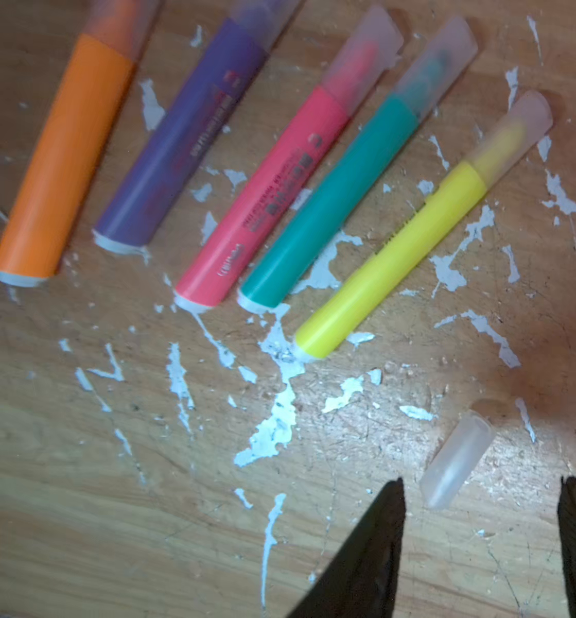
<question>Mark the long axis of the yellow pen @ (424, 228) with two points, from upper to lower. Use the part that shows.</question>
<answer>(547, 102) and (302, 354)</answer>
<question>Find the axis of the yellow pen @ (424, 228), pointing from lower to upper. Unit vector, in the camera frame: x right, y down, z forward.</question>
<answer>x=0.61, y=-0.68, z=-0.41</answer>
